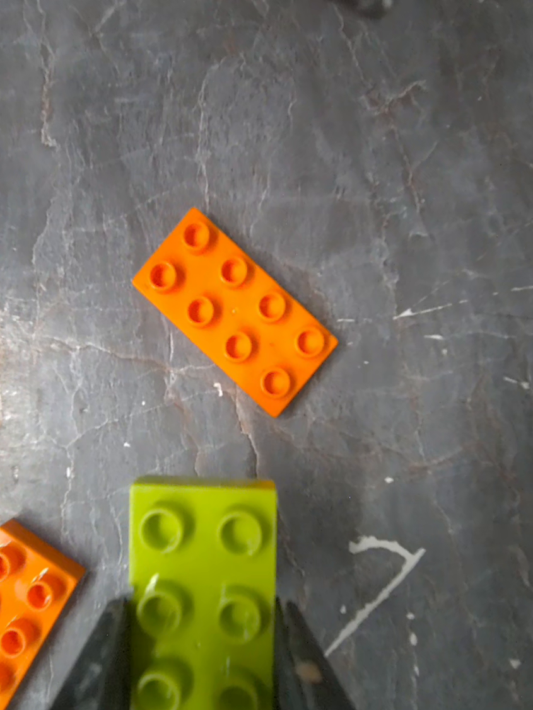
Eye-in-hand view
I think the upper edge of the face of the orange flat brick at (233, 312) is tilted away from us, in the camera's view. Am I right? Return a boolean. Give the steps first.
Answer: Normal (right, down, forward): x=0.13, y=-0.11, z=-0.99
Result: true
